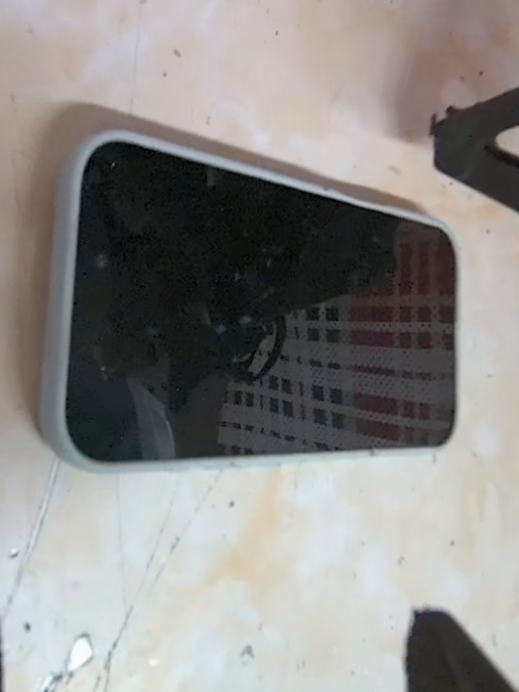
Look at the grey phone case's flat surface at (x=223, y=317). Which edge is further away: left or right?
the right edge
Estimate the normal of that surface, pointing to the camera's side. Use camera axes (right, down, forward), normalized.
(0.65, 0.03, -0.76)
